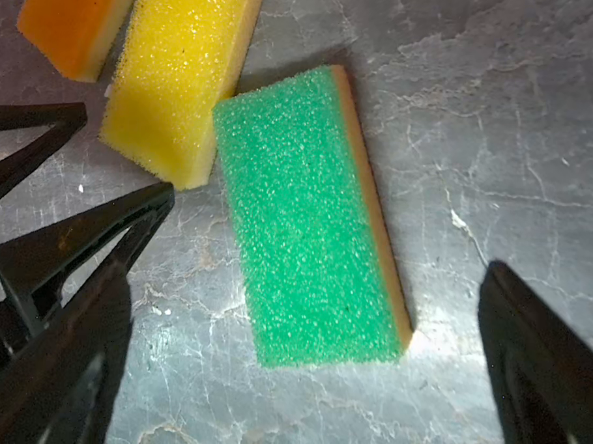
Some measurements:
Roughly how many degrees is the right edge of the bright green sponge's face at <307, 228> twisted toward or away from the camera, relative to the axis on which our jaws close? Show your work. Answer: Normal (right, down, forward): [-0.45, 0.22, -0.87]
Line between the fingertips: [1.00, -0.01, 0.00]
Result: 27° toward
